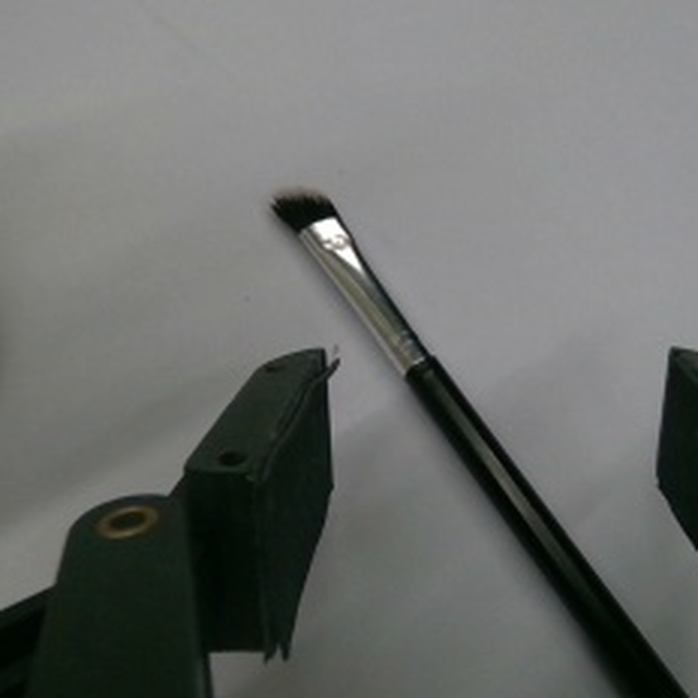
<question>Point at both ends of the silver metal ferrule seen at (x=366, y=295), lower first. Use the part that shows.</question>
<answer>(x=416, y=366) and (x=315, y=222)</answer>
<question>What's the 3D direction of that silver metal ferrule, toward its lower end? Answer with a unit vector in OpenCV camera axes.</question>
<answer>x=0.48, y=0.74, z=-0.46</answer>
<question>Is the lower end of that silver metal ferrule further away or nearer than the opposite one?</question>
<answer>Nearer.</answer>
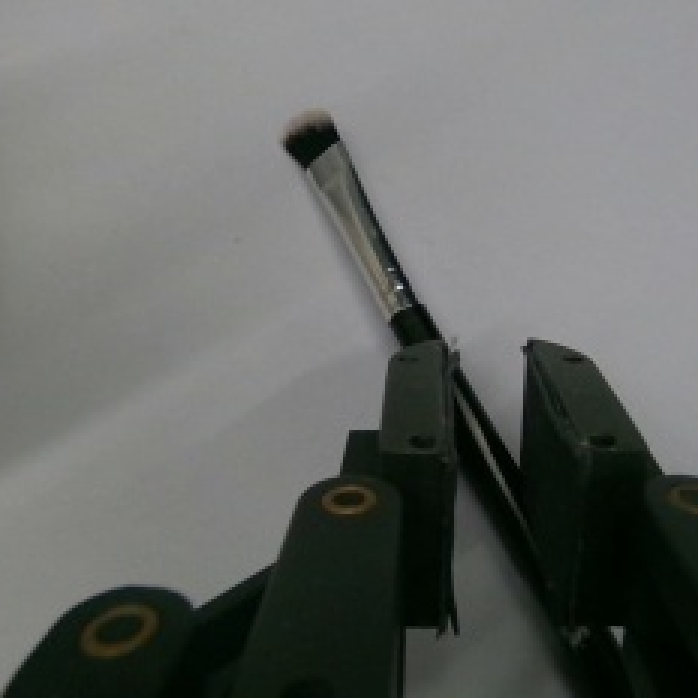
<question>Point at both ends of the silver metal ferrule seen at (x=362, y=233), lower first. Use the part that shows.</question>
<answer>(x=402, y=311) and (x=321, y=152)</answer>
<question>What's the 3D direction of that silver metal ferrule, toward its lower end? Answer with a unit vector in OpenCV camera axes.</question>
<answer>x=0.37, y=0.82, z=-0.43</answer>
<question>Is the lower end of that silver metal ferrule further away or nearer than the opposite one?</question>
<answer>Nearer.</answer>
